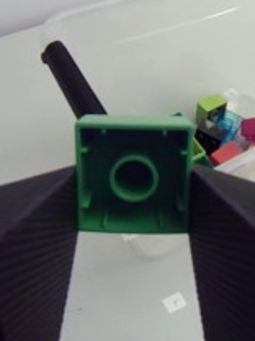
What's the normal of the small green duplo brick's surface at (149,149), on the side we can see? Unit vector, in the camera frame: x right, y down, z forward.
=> (-0.03, 0.26, -0.96)
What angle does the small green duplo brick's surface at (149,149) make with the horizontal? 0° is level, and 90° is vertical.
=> 48 deg
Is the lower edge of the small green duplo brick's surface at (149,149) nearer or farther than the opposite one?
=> Farther
